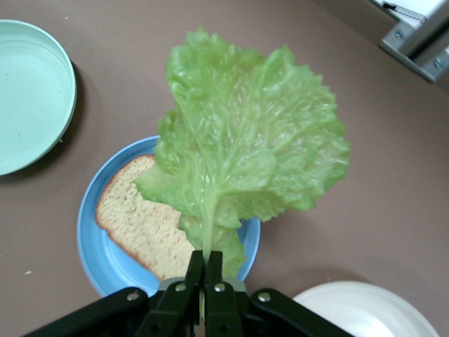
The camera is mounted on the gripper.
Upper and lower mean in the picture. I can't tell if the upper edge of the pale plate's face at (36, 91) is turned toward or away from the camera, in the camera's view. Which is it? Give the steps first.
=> Normal (right, down, forward): x=0.00, y=-0.08, z=-1.00
Result: Away.
